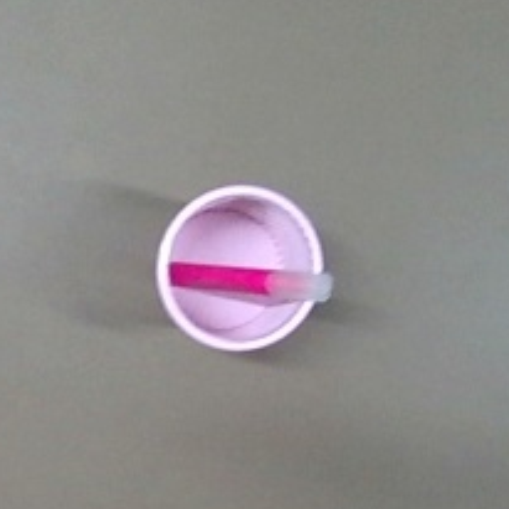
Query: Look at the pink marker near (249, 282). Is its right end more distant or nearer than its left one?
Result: Nearer
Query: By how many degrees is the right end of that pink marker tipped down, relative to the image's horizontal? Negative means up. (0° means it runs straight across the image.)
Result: 6
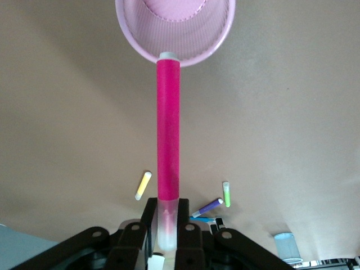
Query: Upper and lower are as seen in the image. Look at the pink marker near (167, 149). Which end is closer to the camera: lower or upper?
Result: The upper end
